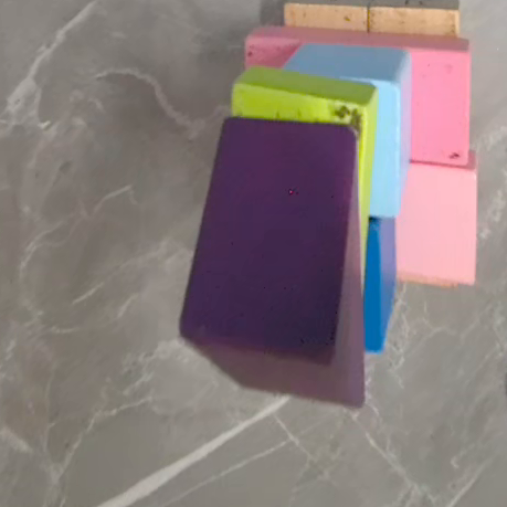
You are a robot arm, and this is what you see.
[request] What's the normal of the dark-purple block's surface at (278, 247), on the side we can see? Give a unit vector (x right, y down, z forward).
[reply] x=-0.24, y=-0.18, z=-0.95
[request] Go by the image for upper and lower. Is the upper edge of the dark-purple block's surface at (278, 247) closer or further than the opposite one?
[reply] further
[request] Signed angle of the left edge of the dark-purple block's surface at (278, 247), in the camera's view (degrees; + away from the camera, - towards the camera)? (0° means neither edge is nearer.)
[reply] 13
